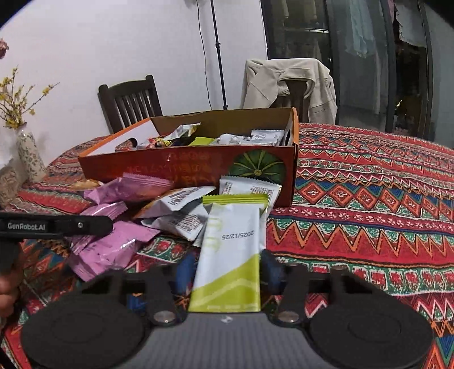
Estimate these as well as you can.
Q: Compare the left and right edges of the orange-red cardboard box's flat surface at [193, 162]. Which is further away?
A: left
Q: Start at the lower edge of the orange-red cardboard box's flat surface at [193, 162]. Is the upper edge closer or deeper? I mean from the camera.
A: closer
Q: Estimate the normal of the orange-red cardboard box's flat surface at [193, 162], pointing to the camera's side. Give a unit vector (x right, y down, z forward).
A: (-0.27, 0.51, -0.82)
